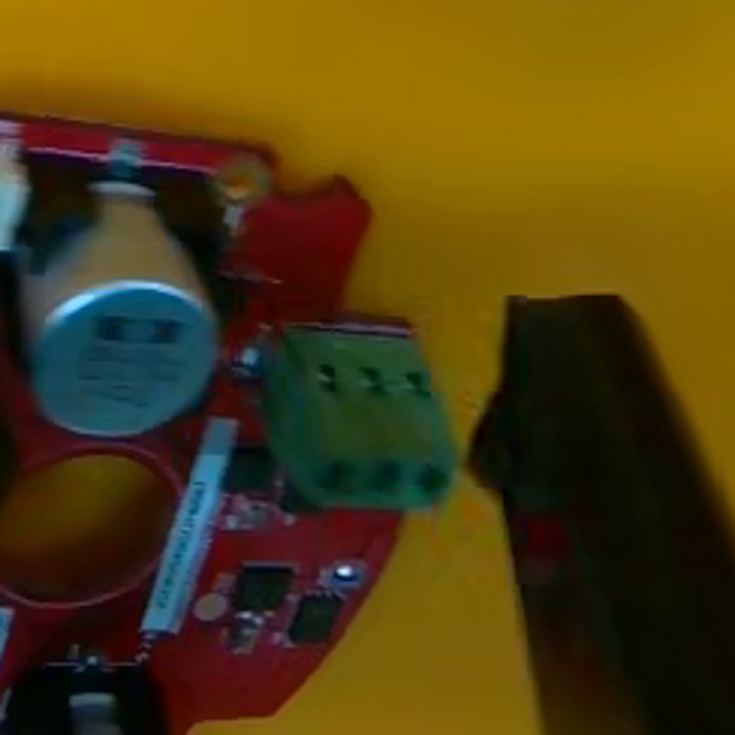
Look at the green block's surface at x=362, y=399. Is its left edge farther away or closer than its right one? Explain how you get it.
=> Normal (right, down, forward): [0.29, -0.56, -0.78]
Result: Closer
